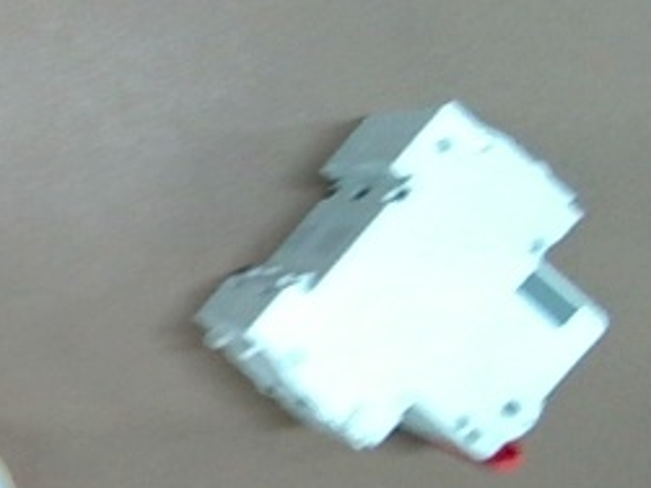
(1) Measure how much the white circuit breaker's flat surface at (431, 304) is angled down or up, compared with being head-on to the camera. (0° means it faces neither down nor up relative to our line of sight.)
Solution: 7° down
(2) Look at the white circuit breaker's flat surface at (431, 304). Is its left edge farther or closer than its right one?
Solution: closer
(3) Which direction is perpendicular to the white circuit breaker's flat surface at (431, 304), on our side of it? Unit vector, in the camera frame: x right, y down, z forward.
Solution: [0.44, 0.05, -0.89]
